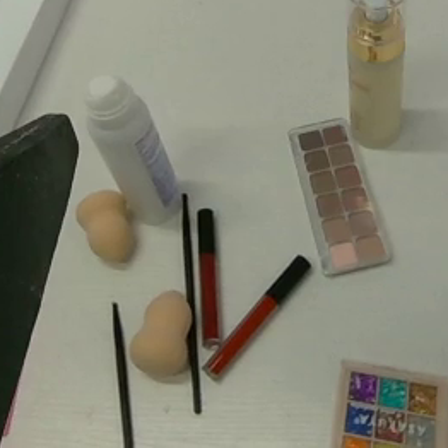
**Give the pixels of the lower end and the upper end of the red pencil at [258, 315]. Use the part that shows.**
[209, 375] and [305, 259]

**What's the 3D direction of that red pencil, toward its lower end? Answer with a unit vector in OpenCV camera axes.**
[-0.68, 0.70, -0.22]

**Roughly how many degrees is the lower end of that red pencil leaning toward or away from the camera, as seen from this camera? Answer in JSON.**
{"direction": "toward", "degrees": 9}

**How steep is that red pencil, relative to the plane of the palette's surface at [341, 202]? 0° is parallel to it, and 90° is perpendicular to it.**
0 degrees

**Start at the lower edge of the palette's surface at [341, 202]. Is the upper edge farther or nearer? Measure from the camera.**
farther

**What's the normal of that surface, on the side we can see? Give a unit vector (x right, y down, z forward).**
[-0.17, -0.44, -0.88]

